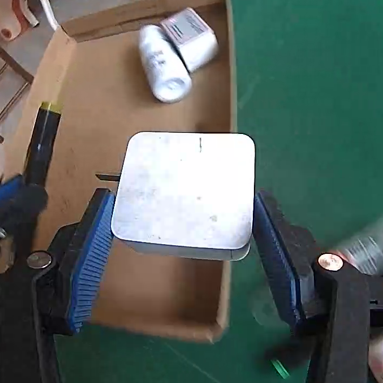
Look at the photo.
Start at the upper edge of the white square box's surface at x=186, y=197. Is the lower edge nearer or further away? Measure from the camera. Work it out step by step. Normal (right, down, forward): x=-0.10, y=-0.32, z=-0.94
Result: nearer
